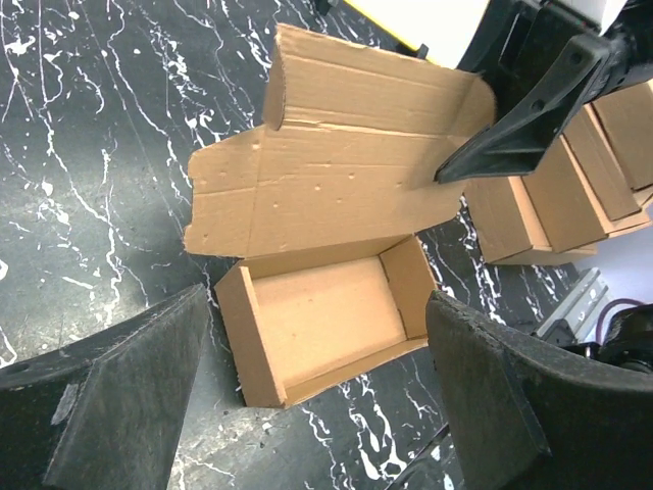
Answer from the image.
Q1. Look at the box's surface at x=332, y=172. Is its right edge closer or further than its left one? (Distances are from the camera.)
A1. further

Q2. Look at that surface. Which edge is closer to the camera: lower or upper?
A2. upper

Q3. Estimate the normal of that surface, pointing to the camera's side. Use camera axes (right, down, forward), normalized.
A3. (0.53, 0.62, -0.58)

